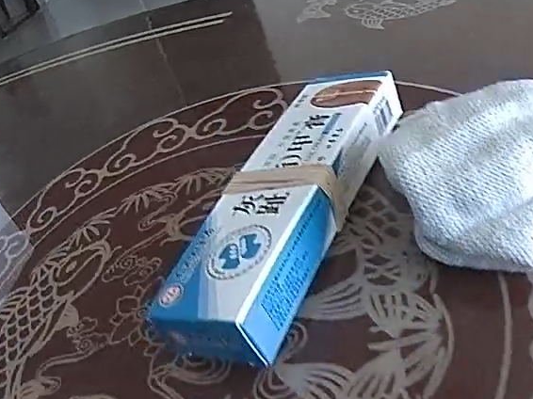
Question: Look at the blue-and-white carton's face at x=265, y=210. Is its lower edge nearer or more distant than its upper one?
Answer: Nearer.

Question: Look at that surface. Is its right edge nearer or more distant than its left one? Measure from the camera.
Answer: Nearer.

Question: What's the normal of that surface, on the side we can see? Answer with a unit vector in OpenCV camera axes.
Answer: (-0.36, -0.74, -0.57)

